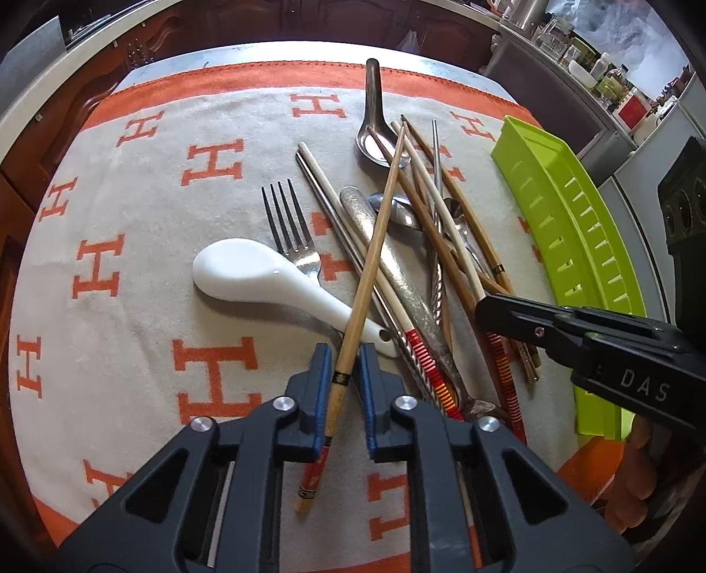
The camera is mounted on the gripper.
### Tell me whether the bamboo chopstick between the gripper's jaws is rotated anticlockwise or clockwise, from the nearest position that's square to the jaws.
clockwise

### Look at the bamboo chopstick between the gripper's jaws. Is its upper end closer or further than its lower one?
further

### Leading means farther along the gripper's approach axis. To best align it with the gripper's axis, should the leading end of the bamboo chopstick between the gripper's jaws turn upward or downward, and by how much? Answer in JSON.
{"turn": "down", "degrees": 53}

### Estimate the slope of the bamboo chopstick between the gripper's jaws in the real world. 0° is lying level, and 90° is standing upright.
3°

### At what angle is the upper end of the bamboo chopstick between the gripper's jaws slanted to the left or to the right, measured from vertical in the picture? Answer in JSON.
{"direction": "right", "degrees": 14}

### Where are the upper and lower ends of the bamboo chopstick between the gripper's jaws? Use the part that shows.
(402, 127) and (315, 475)

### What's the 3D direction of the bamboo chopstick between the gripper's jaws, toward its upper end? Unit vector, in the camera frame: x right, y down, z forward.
[0.24, -0.91, 0.34]

